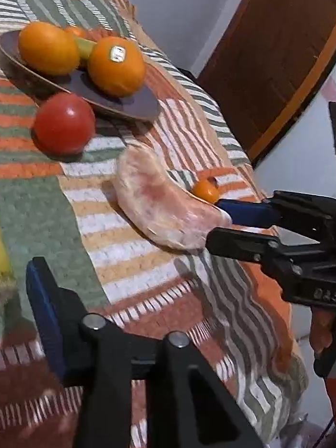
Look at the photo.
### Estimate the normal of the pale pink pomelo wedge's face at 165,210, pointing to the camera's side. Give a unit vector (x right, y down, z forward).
(0.17, 0.13, -0.98)

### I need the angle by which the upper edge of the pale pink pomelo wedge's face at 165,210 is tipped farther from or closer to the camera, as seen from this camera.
5° closer

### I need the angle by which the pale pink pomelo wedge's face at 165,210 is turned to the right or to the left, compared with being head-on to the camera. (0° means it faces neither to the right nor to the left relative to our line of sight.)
10° right

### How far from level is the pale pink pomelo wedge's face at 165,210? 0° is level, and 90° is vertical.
53°

